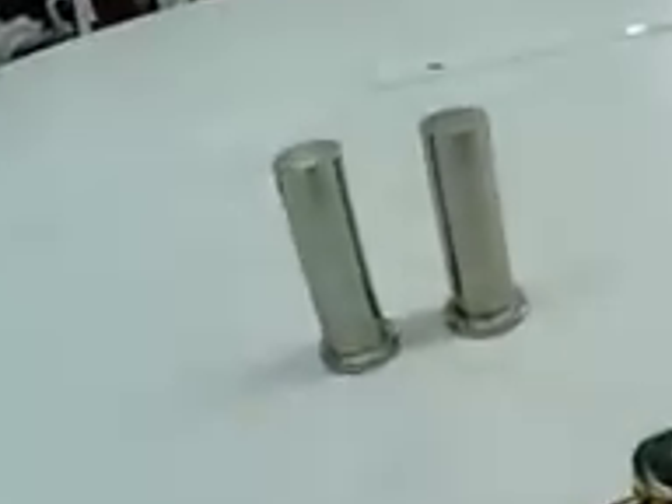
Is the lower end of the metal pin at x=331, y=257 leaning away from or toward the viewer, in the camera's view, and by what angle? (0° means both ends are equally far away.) away by 28°
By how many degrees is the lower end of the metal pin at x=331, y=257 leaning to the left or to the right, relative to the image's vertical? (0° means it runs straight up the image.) right by 16°
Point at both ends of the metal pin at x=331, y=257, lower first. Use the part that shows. x=366, y=371 and x=301, y=143
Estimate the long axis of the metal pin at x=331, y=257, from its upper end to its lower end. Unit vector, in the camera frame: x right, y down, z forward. x=0.25, y=0.86, z=0.45
